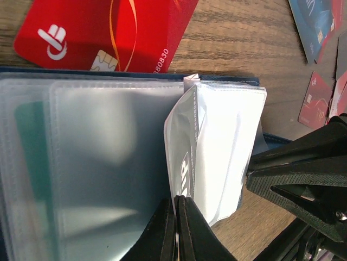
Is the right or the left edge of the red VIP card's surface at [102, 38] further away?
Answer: right
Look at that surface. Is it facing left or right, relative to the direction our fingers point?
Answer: right
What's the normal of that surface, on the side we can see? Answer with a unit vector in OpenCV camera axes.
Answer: [0.62, 0.23, -0.75]
